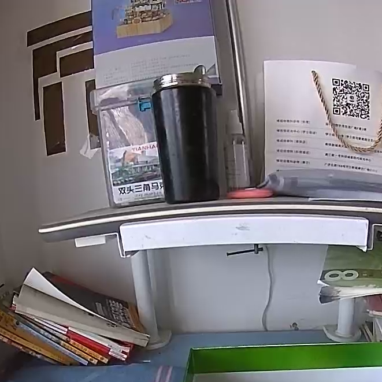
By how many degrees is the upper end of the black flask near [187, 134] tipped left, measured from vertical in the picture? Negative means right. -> 6
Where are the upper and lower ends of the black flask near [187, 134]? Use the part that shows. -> [180, 67] and [193, 202]
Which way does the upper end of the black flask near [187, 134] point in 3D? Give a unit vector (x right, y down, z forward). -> [-0.09, -0.99, -0.04]
